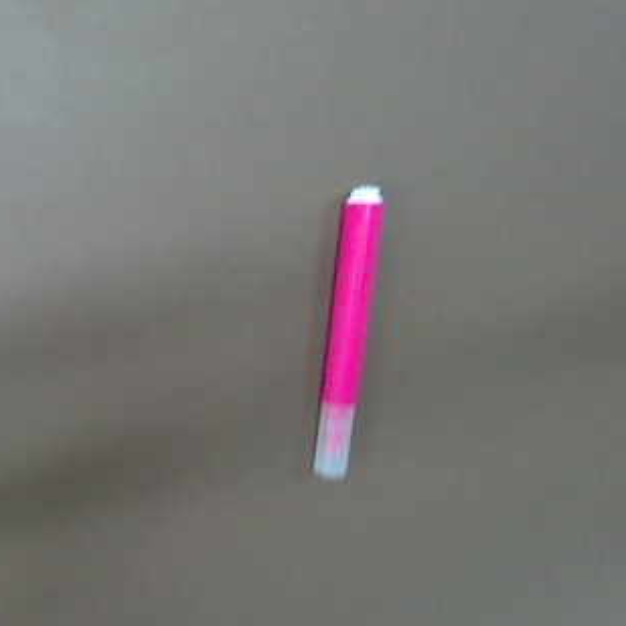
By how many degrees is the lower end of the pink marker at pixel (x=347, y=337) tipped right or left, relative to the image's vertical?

7° left

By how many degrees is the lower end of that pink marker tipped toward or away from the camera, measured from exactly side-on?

10° away

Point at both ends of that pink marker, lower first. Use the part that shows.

(x=328, y=478) and (x=366, y=187)

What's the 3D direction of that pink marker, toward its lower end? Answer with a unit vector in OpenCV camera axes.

(-0.08, 0.99, 0.15)

